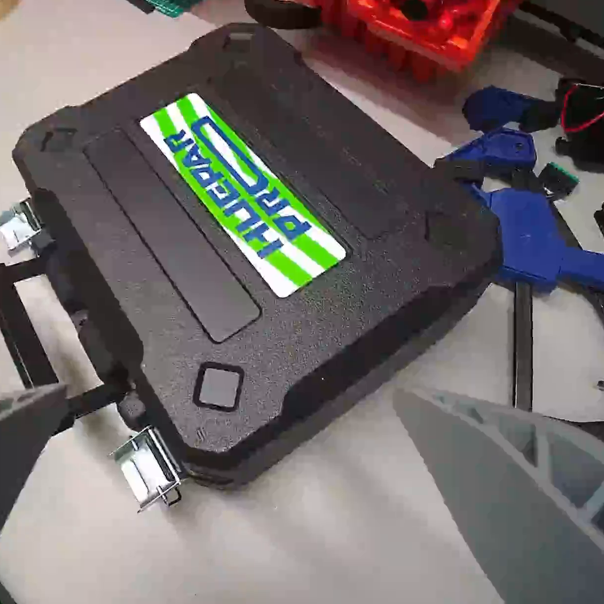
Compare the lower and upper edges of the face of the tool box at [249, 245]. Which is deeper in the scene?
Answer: upper
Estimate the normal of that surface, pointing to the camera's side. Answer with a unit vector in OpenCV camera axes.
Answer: [0.03, -0.39, -0.92]
